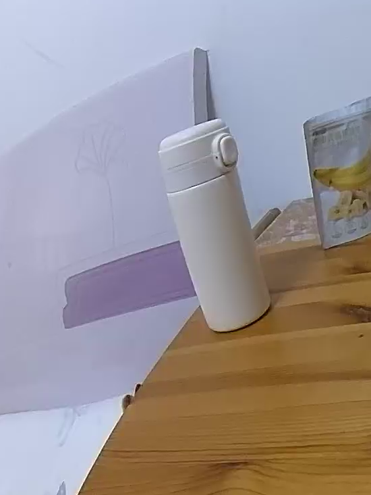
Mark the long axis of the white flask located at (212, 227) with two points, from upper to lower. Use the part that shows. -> (196, 125) and (237, 329)
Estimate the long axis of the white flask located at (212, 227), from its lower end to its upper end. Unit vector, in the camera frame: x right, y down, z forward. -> x=-0.28, y=-0.92, z=-0.29
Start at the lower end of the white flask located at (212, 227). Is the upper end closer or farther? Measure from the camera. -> closer
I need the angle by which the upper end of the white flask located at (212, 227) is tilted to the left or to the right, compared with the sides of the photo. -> to the left by 11 degrees
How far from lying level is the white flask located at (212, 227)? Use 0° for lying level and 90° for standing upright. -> 86 degrees
